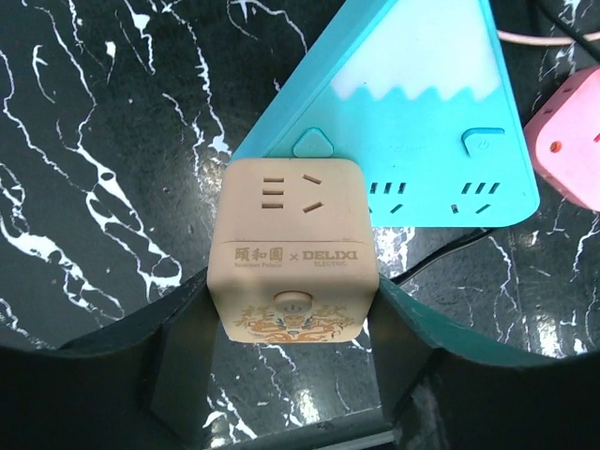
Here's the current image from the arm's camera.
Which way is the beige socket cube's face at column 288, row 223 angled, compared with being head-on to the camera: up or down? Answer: up
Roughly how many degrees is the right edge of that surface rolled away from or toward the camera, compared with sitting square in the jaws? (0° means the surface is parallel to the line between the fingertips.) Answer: 0°
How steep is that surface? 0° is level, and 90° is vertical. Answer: 53°
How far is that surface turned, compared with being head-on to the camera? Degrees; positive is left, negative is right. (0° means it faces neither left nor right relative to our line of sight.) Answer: 2
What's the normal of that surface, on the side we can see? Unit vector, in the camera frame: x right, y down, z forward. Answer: (0.00, -0.60, -0.80)
